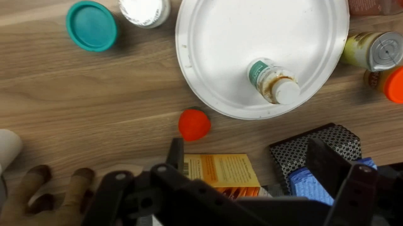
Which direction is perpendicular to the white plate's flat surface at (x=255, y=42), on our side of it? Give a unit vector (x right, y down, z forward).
[0.03, 0.38, -0.92]

